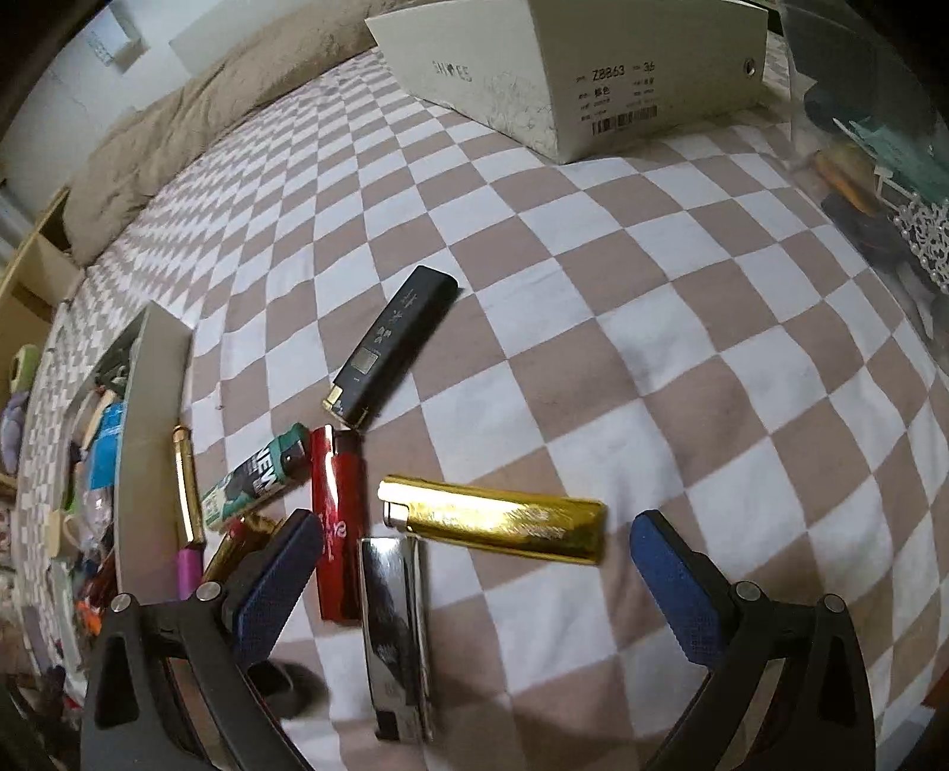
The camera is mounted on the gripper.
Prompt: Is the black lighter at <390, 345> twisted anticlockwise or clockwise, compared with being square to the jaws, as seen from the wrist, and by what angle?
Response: 34° clockwise

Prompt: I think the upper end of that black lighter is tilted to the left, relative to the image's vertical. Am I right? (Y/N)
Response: N

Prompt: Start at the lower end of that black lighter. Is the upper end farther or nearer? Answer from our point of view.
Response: farther

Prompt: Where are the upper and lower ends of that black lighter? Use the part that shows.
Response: <445, 270> and <340, 423>

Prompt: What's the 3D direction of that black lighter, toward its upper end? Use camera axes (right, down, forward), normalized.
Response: [0.53, -0.83, 0.18]

